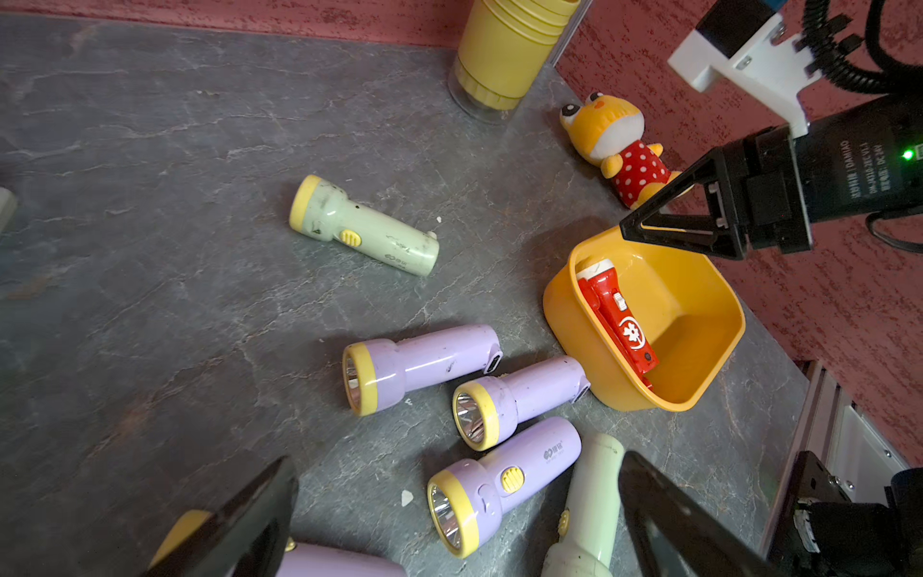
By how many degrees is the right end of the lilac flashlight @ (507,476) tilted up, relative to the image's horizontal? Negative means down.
36
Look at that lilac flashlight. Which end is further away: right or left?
Right
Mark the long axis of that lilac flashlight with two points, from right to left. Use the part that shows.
(574,427) and (436,528)
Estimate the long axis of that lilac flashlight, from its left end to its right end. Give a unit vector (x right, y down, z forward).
(0.79, -0.16, 0.59)
